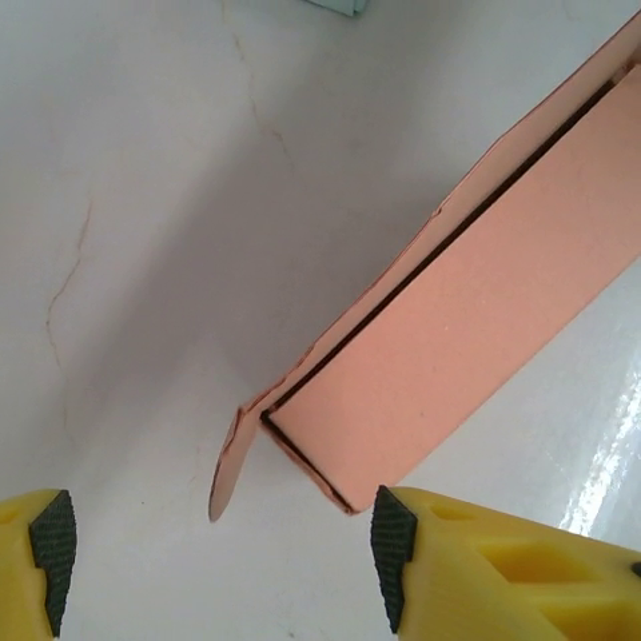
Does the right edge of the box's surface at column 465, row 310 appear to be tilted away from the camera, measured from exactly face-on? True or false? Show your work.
Normal (right, down, forward): (0.19, 0.03, -0.98)
Result: True

